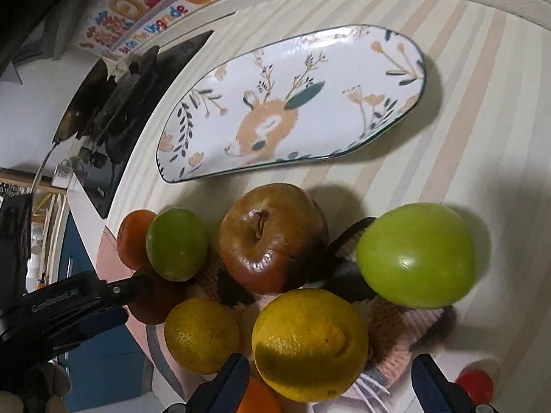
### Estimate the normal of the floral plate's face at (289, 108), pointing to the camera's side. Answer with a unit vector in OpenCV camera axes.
[-0.53, -0.31, -0.79]

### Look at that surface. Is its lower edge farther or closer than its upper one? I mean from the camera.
closer

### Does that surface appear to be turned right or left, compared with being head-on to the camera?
left

